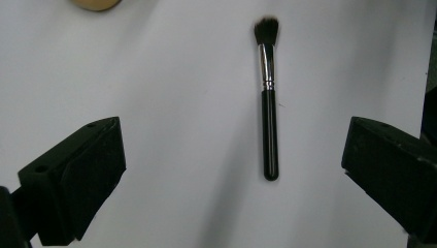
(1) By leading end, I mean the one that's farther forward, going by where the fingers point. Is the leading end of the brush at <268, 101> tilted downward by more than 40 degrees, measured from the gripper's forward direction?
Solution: No.
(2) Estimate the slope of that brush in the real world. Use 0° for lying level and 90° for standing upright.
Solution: 0 degrees.
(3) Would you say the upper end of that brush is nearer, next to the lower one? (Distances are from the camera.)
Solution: No.
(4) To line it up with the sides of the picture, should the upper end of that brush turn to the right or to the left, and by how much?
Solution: Turn it 2 degrees to the right.
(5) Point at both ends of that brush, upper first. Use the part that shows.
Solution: <265, 18> and <271, 180>
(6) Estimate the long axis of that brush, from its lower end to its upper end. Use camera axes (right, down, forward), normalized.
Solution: [0.03, -0.96, 0.27]
